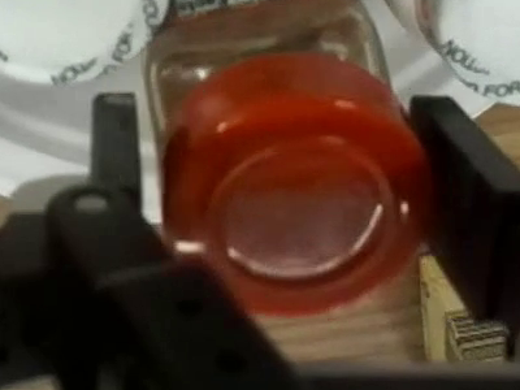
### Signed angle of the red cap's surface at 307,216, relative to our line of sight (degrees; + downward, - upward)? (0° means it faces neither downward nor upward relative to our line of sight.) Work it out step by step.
Normal (right, down, forward): (0.17, 0.46, -0.87)
Result: 29

